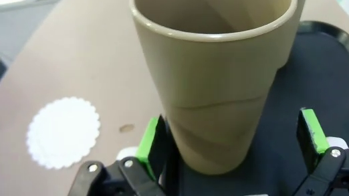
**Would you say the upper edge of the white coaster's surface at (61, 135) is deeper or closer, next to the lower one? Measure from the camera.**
deeper

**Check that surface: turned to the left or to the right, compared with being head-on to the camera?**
left

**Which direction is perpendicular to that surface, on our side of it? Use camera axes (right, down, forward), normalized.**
x=-0.12, y=-0.63, z=-0.77

